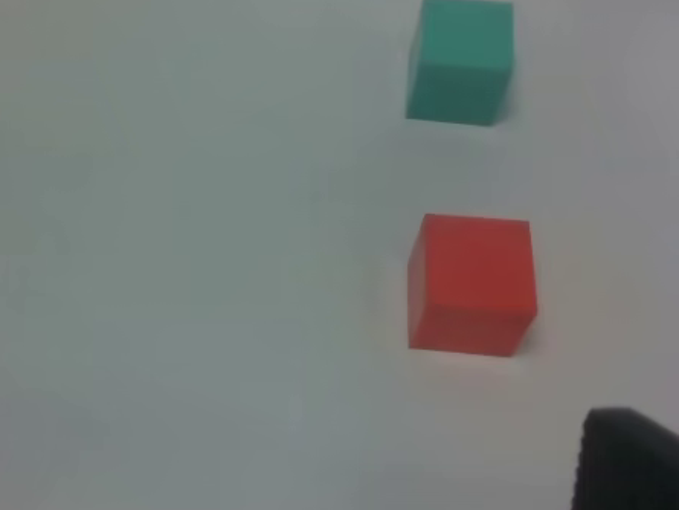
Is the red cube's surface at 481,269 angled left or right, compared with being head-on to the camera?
Right

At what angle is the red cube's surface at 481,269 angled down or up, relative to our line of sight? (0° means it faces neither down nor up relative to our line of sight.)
Up by 29°

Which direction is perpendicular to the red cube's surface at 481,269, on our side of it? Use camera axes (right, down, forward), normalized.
x=0.07, y=-0.49, z=-0.87

